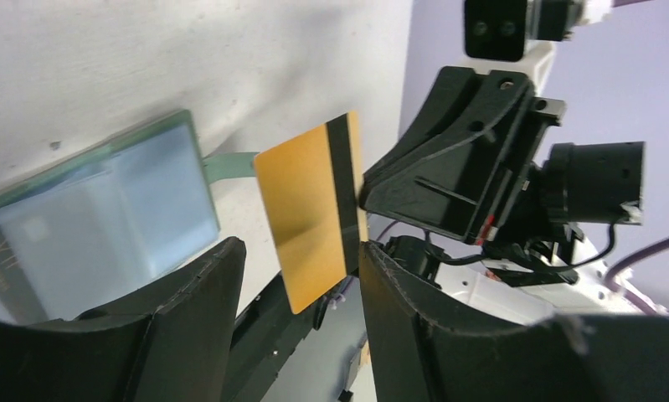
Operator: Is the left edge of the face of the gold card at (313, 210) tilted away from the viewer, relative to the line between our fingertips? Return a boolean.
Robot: False
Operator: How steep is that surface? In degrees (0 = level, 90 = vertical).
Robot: 22°
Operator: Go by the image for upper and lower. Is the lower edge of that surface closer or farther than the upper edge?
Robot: Farther
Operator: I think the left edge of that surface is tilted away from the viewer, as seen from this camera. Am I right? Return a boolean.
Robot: False
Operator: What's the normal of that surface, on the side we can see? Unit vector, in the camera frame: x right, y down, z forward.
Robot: [0.66, 0.32, -0.68]
